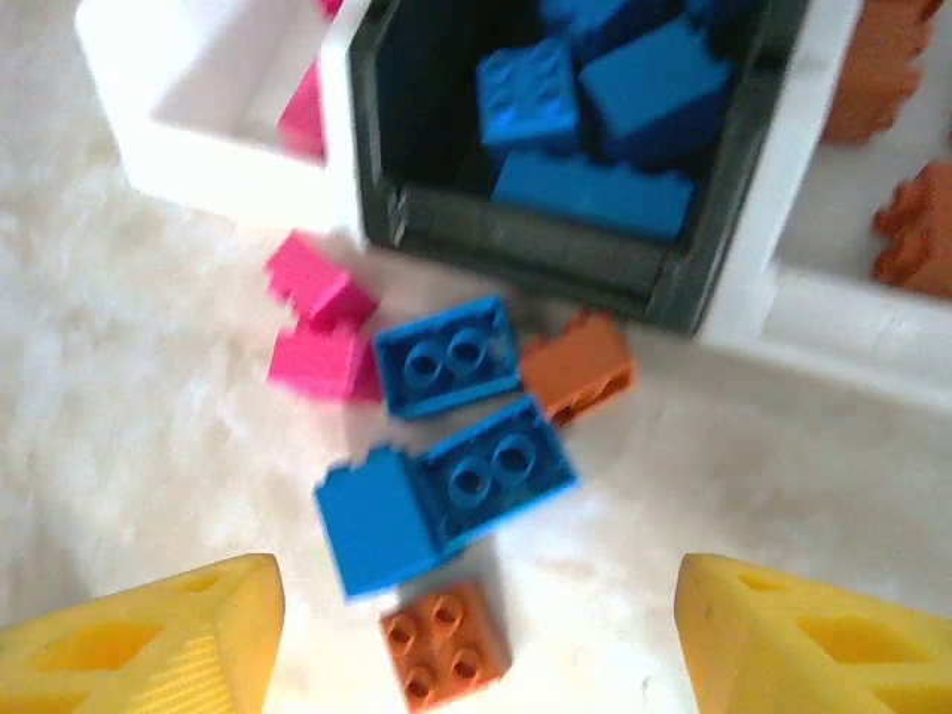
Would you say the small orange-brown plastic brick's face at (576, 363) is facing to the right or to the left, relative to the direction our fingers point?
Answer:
Left
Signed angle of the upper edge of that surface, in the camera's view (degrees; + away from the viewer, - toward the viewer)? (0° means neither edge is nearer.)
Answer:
14
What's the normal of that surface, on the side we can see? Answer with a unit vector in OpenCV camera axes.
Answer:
[-0.27, -0.24, -0.93]
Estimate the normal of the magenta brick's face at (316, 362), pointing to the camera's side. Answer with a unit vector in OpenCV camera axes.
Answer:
[-0.25, -0.25, -0.94]
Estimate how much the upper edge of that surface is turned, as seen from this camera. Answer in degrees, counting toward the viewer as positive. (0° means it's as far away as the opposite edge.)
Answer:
-16
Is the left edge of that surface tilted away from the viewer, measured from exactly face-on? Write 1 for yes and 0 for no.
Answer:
1
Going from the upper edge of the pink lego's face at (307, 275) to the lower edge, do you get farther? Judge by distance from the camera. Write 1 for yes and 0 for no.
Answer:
0
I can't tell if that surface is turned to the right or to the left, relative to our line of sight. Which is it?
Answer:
Left
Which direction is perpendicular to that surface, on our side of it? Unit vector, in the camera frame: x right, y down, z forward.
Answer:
[-0.25, -0.25, -0.93]
